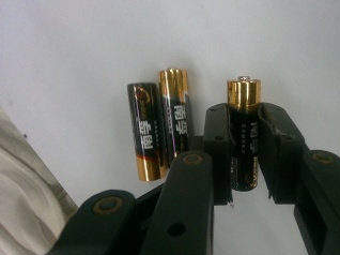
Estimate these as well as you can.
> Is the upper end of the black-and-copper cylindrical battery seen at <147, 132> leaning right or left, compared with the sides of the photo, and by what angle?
7 deg left.
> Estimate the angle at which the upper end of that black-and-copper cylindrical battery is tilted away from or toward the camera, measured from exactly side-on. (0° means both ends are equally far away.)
8 deg toward.
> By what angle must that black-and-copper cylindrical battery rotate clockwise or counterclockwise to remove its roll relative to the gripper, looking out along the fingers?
Turn it 4 deg clockwise.
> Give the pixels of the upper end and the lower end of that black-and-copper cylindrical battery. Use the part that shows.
<142, 83> and <153, 180>
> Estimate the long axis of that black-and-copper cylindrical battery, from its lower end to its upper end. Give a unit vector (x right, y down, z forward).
x=-0.10, y=-0.99, z=-0.12
